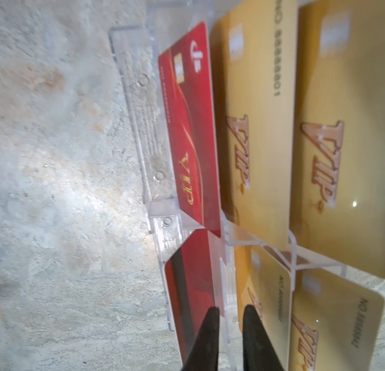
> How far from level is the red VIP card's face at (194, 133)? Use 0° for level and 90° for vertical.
60 deg
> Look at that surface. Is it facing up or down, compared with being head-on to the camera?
Down
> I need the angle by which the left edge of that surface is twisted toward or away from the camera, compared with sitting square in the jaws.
54 deg away
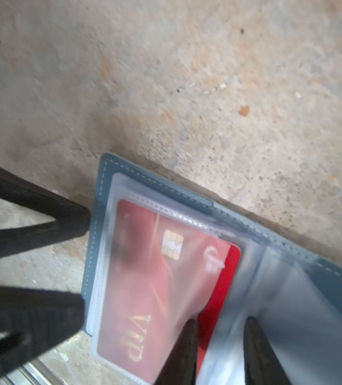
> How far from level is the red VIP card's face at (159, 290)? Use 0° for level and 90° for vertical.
3 deg
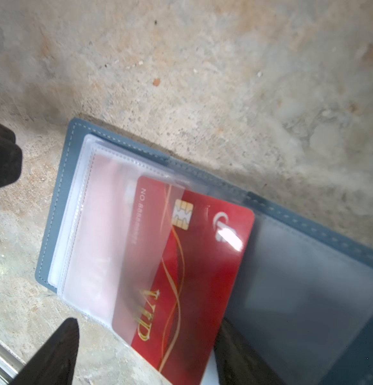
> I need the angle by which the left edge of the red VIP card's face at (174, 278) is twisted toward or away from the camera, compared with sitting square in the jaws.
34 deg away
